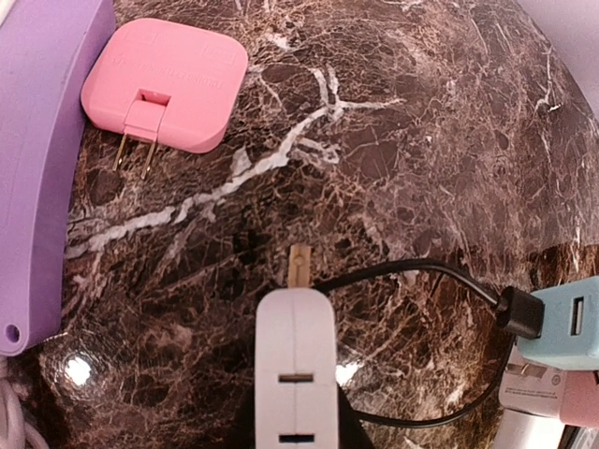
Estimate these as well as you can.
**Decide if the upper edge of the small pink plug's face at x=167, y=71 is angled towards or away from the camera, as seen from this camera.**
away

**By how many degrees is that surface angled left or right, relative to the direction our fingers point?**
right by 20 degrees

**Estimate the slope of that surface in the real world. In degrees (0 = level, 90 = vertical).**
3 degrees

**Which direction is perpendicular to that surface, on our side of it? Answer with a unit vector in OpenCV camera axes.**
x=0.31, y=-0.13, z=-0.94

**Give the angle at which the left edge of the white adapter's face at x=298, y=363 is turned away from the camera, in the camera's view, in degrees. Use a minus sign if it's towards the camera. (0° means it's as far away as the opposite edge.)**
-2

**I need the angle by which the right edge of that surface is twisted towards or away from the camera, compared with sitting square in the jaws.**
away by 3 degrees

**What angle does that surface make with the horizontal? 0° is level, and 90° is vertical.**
20 degrees

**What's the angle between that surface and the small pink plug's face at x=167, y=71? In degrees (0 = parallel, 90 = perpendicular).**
22 degrees

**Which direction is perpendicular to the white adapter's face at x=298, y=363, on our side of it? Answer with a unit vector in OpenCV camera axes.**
x=0.05, y=-0.41, z=-0.91

